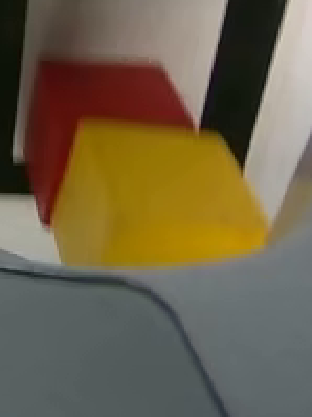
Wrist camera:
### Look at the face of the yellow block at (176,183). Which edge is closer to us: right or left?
The left edge

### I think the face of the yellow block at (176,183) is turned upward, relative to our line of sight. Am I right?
Yep

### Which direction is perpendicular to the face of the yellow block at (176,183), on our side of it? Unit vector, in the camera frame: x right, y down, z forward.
(0.21, -0.73, -0.65)

